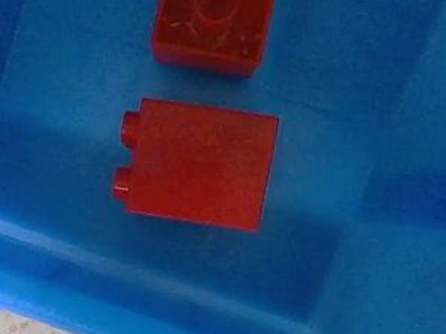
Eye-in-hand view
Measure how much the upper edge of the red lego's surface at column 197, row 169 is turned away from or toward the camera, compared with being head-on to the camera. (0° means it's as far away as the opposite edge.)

Away from the camera by 4 degrees.

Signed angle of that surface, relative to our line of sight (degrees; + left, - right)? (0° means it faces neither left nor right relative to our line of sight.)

-3

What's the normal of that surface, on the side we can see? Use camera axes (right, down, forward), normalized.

(0.09, -0.07, -0.99)

